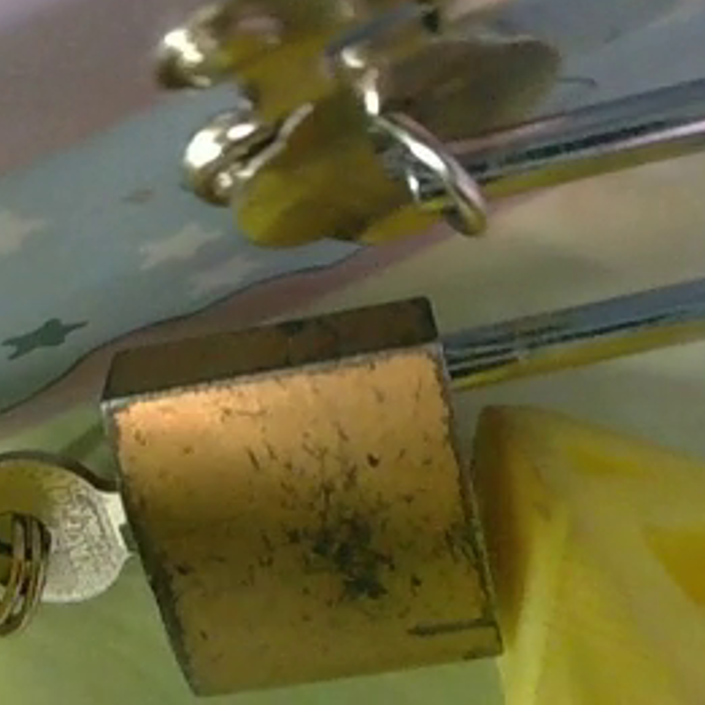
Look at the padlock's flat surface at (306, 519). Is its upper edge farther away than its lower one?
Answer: nope
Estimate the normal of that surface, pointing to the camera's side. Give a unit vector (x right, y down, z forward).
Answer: (0.05, 0.44, -0.90)
